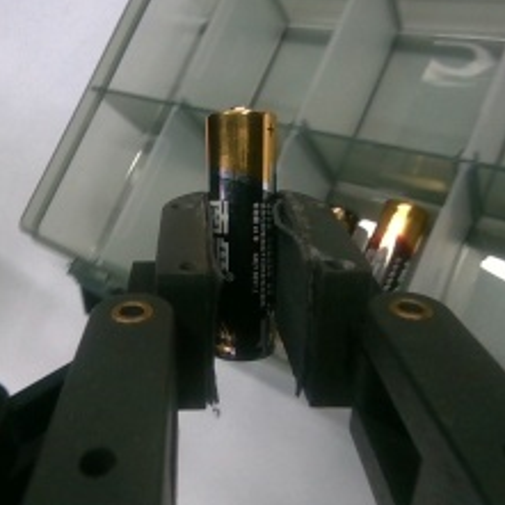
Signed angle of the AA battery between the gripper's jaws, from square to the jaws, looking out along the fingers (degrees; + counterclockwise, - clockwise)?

5

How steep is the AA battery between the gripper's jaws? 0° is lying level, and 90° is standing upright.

27 deg

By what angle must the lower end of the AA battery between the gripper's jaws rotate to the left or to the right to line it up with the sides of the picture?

turn it to the left by 4 deg

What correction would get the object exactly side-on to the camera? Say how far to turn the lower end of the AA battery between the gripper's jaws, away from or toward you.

turn it toward me by 9 deg

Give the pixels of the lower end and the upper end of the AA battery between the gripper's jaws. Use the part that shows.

(251, 359) and (235, 108)

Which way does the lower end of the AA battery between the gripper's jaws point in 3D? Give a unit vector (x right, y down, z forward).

(0.06, 0.98, 0.19)

